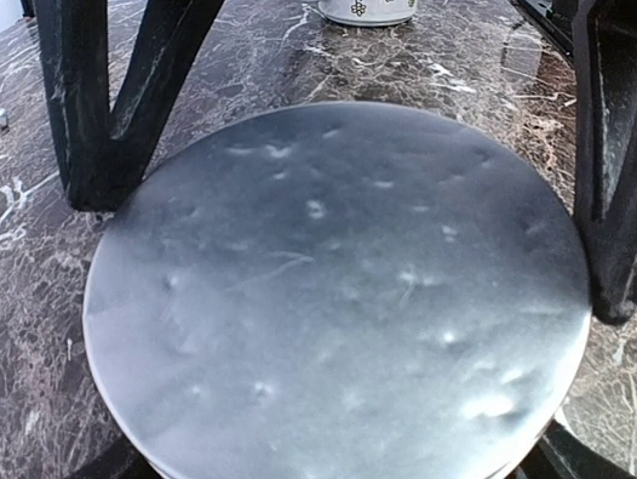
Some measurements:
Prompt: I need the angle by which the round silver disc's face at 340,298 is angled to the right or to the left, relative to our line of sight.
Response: To the left by 2°.

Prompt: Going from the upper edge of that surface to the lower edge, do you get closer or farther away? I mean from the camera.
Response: Closer.

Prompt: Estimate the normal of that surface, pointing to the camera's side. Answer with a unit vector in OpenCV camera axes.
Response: [-0.08, -0.59, -0.81]

